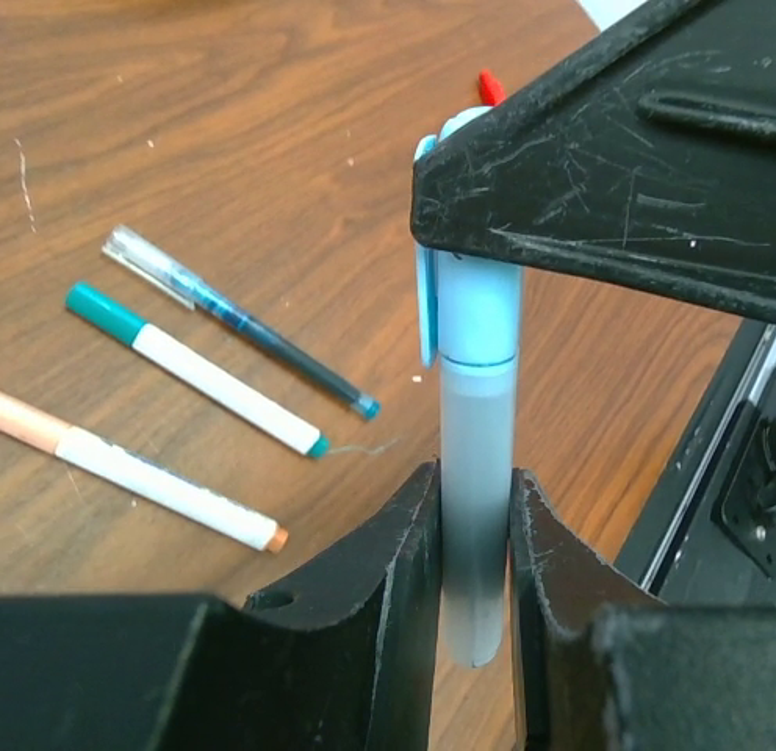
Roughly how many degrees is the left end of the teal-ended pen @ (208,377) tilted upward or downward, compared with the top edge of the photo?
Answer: Upward by 32°
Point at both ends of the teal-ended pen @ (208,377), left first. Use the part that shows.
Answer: (68,292) and (326,450)
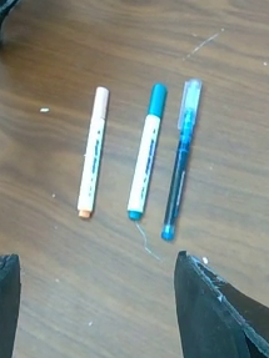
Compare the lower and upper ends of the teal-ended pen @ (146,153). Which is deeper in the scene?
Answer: The upper end
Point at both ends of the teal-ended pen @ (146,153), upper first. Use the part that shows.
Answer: (161,84) and (132,219)
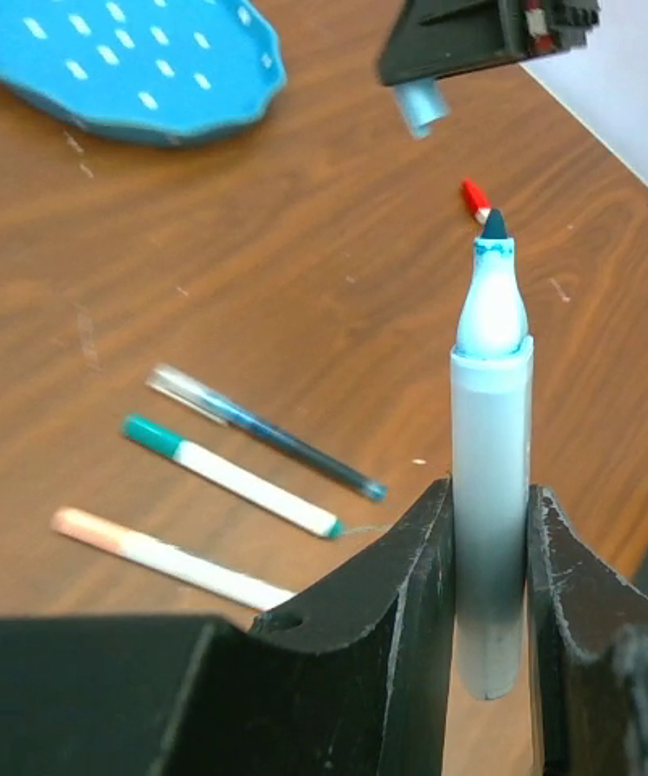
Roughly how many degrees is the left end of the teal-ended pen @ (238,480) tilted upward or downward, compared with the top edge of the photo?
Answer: Upward by 27°
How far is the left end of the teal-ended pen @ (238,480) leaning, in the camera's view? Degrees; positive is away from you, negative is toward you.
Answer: 5
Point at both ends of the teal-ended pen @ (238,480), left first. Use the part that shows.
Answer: (124,421) and (341,533)
